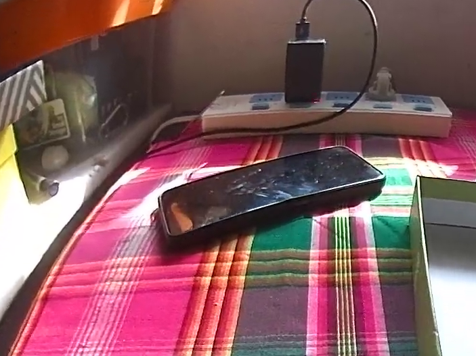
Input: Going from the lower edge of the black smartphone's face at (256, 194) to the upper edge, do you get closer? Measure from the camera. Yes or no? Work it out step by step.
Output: Normal (right, down, forward): (-0.12, -0.90, -0.43)
Result: No.
